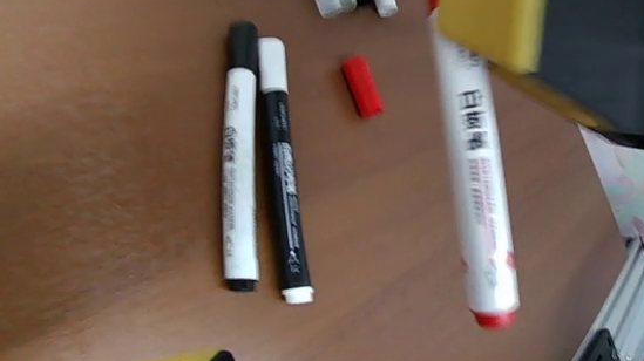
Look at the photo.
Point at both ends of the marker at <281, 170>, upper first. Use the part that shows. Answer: <273, 37> and <298, 303>
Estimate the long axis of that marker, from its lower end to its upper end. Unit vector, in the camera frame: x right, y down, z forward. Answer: [-0.11, -0.96, 0.25]
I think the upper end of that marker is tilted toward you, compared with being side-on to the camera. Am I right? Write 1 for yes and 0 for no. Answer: 0
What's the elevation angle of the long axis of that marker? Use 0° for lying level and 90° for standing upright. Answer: 0°
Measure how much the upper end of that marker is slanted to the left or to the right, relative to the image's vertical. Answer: left by 5°
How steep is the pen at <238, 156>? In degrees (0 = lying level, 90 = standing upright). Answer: 0°
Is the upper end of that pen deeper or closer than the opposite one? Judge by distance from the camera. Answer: deeper
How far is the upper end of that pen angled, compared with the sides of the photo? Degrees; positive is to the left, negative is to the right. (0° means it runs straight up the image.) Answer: -1
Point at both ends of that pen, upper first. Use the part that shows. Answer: <246, 21> and <241, 291>
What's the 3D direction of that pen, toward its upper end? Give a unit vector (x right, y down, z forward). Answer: [-0.05, -0.95, 0.30]
